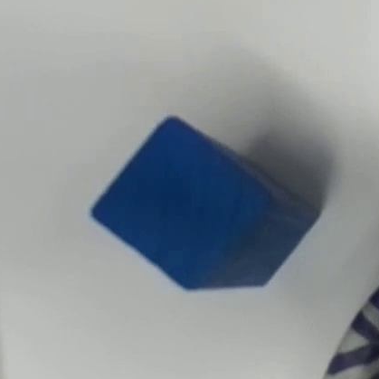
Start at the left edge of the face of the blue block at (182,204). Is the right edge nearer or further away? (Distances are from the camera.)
Nearer.
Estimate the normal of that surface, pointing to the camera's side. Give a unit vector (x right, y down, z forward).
(-0.30, -0.06, -0.95)
